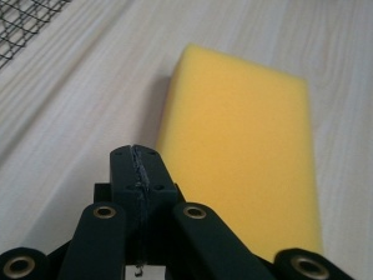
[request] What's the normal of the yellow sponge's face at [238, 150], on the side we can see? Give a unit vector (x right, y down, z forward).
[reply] x=0.35, y=-0.46, z=-0.82
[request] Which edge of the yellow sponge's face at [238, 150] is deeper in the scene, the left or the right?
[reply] Right
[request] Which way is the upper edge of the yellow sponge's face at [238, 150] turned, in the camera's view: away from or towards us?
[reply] Away
